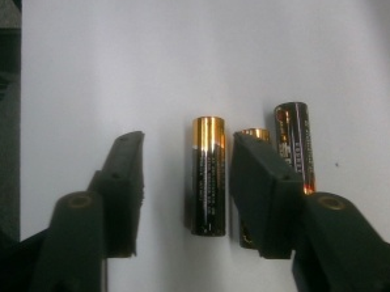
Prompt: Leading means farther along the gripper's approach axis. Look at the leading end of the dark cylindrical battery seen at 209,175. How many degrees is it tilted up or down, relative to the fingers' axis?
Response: up by 62 deg

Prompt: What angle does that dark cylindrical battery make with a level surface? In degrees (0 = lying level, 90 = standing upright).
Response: 4 deg

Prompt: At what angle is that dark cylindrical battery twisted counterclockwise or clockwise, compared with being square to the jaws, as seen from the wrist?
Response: clockwise by 4 deg

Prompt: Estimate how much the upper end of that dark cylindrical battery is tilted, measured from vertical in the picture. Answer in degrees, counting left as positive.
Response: -2

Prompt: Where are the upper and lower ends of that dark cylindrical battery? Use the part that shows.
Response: 211,117 and 207,235

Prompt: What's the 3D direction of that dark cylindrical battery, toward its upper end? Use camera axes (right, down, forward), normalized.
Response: x=0.04, y=-0.99, z=0.15

